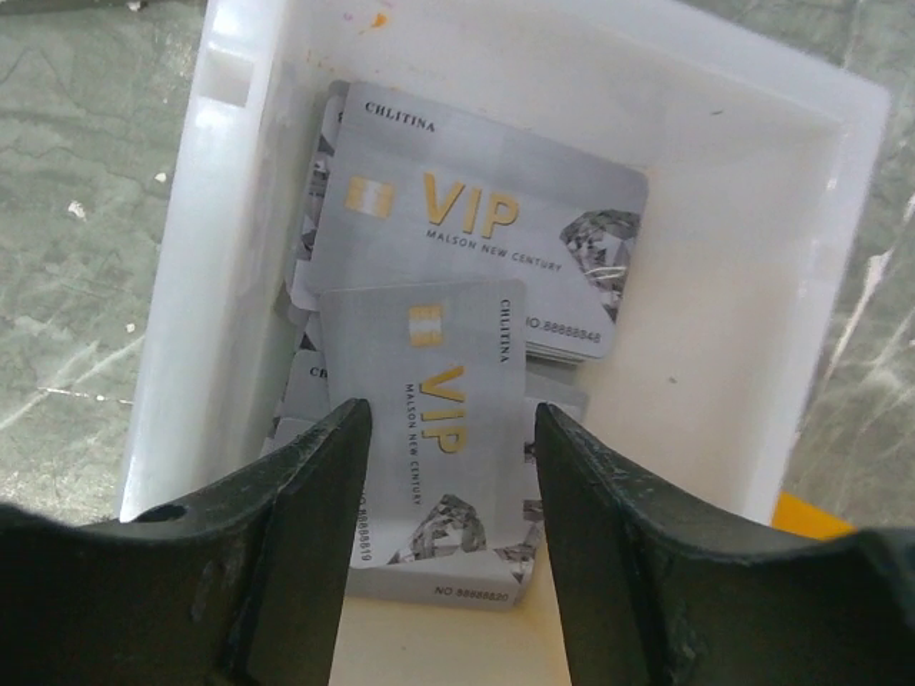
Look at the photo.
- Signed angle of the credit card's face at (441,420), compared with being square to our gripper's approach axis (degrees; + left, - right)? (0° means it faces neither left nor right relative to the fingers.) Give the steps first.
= Normal (right, down, forward): x=0.25, y=0.22, z=-0.94
Fingers: x=0.01, y=-0.76, z=0.65
Result: -19
